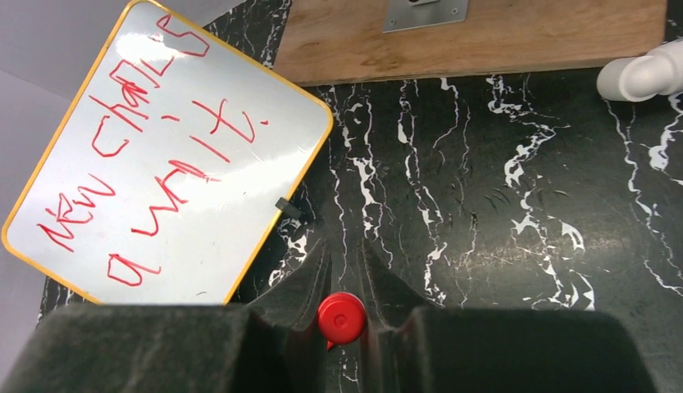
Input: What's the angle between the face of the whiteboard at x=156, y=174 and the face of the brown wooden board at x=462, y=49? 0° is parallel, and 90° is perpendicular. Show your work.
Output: Normal (right, down, forward): [-0.04, 0.04, -1.00]
Other normal: [-0.49, -0.26, -0.83]
Result: 32°
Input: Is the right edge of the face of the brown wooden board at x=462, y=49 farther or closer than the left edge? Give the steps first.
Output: Normal (right, down, forward): [-0.49, -0.26, -0.83]
Result: closer
